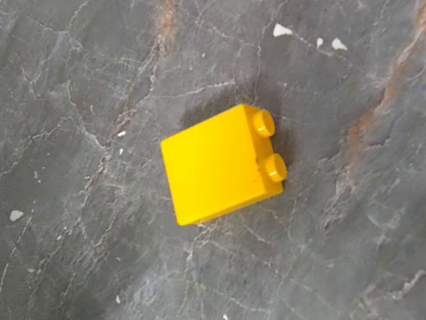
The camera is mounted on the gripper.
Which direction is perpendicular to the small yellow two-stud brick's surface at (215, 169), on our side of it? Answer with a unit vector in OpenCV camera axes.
x=-0.55, y=-0.03, z=-0.83
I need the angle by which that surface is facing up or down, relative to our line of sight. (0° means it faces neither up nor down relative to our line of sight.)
1° up
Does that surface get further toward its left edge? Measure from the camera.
Yep
